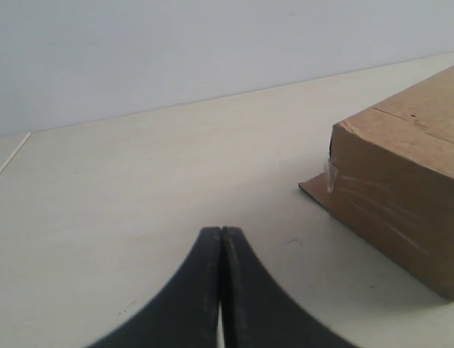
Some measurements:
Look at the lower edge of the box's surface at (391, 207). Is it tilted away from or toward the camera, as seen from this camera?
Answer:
Away
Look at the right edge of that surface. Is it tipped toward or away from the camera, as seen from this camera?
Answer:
Toward
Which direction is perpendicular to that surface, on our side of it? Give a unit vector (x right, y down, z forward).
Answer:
[-0.85, 0.37, -0.38]
